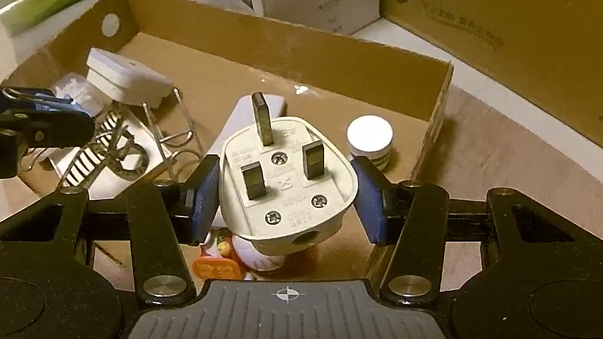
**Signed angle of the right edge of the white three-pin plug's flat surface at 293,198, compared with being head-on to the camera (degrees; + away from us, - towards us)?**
-5

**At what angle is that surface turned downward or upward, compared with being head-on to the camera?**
31 degrees up

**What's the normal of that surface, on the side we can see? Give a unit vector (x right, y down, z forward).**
[-0.05, -0.57, -0.82]

